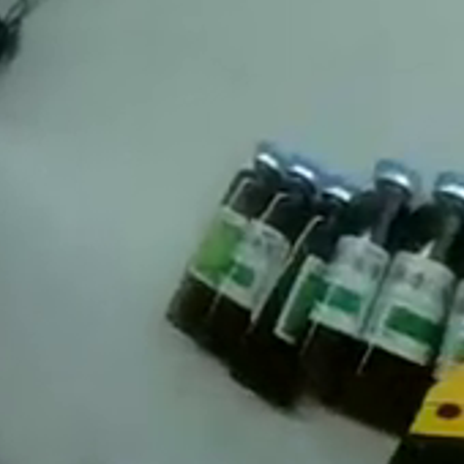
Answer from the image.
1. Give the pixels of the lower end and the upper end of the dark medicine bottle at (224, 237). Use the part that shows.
(177, 328) and (277, 148)
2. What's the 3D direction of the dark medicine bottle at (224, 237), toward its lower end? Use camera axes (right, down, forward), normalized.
[-0.54, 0.84, -0.07]
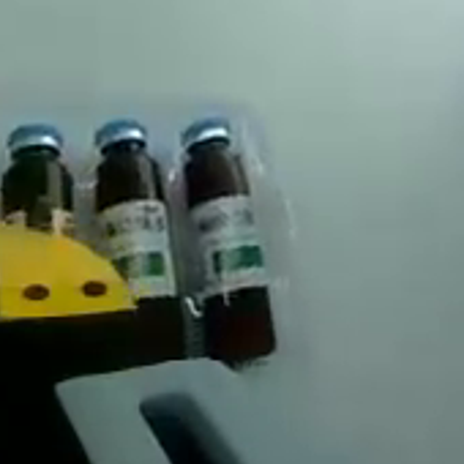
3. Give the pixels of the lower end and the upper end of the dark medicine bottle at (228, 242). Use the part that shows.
(248, 362) and (200, 121)
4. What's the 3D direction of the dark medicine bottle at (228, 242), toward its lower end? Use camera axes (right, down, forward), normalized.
[0.23, 0.92, -0.31]
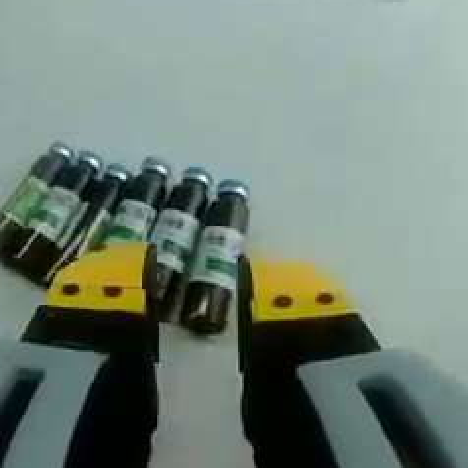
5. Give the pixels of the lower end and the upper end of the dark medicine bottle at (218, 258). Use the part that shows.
(198, 334) and (236, 181)
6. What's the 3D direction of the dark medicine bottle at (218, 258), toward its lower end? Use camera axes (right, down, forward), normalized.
[-0.19, 0.90, -0.40]
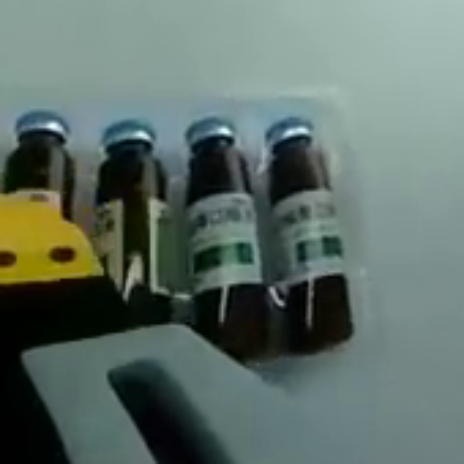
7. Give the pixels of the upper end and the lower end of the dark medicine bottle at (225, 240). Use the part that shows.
(210, 116) and (231, 364)
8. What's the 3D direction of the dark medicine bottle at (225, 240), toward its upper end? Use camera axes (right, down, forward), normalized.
[-0.13, -0.89, 0.44]
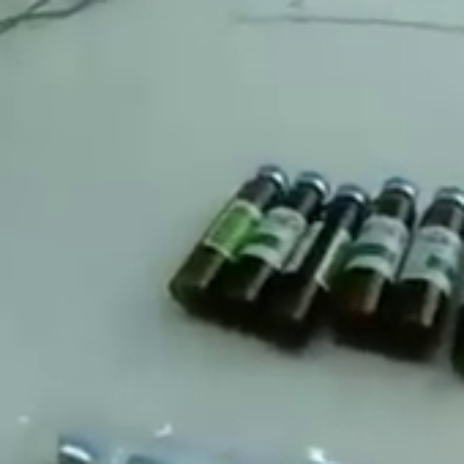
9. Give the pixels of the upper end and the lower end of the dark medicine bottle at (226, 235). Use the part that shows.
(276, 167) and (178, 303)
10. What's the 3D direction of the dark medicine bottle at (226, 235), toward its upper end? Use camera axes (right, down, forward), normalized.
[0.49, -0.69, 0.53]
